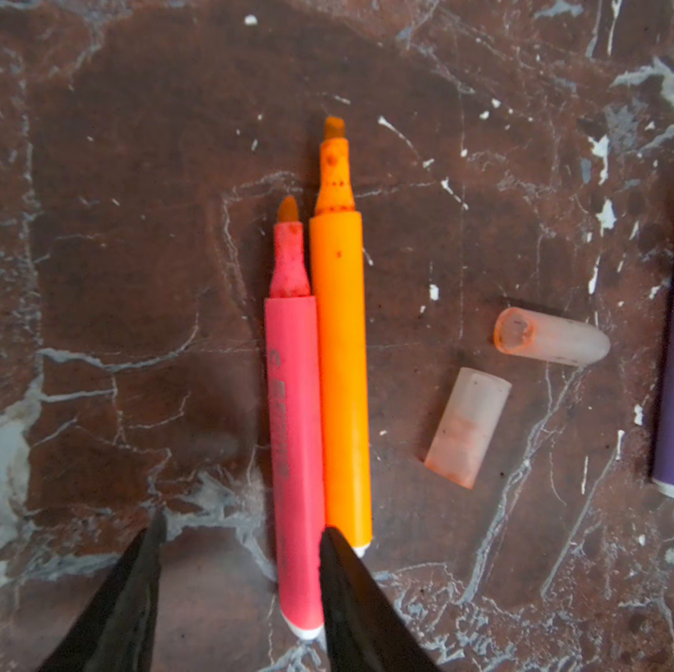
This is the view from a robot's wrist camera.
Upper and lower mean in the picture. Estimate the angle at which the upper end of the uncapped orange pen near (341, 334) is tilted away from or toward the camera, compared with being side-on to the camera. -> 8 deg toward
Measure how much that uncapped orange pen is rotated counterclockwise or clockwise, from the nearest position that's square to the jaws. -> 4 deg counterclockwise
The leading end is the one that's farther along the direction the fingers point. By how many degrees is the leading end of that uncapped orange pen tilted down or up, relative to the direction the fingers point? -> 69 deg up
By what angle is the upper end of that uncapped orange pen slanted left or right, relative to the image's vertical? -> 2 deg left
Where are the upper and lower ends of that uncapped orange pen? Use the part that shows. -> (333, 116) and (350, 554)
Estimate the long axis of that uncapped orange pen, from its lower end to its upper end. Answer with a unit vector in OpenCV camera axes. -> [-0.04, -0.99, -0.11]
